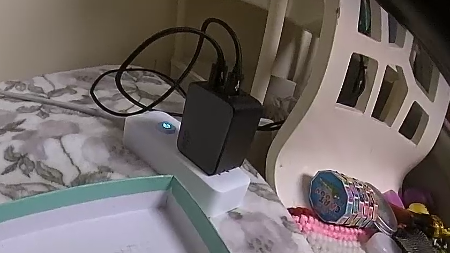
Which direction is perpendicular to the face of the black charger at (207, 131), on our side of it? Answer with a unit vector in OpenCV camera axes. (-0.59, 0.18, -0.79)
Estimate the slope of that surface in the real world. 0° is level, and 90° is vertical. 89°
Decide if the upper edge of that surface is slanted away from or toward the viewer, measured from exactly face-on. Toward the viewer
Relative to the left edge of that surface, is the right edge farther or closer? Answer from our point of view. Closer
